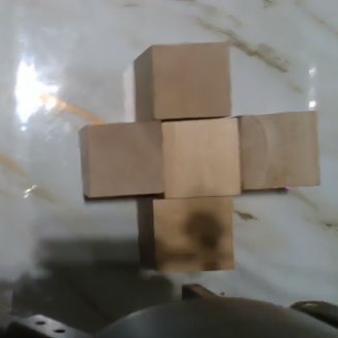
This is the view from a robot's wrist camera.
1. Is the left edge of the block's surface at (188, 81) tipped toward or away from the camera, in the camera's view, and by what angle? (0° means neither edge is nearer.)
20° toward the camera.
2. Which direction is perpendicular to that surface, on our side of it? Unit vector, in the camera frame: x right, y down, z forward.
(0.30, 0.02, -0.95)
